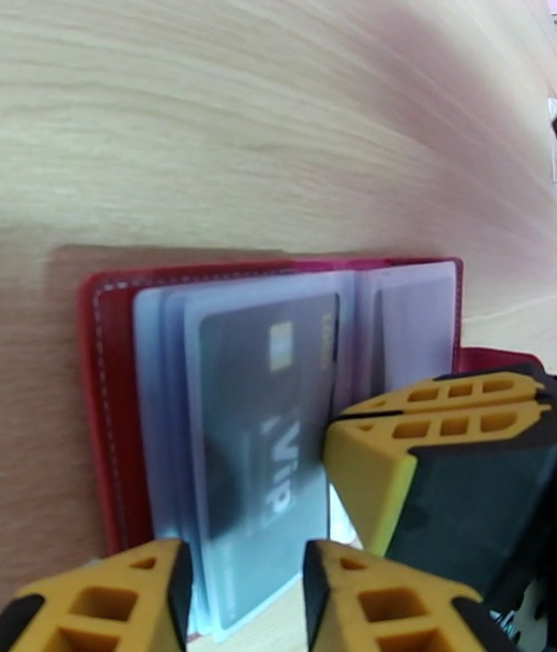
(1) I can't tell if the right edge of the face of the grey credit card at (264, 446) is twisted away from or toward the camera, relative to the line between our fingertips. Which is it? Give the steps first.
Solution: Normal (right, down, forward): x=0.75, y=0.09, z=-0.66
Line between the fingertips: x=1.00, y=0.01, z=0.09
Result: away
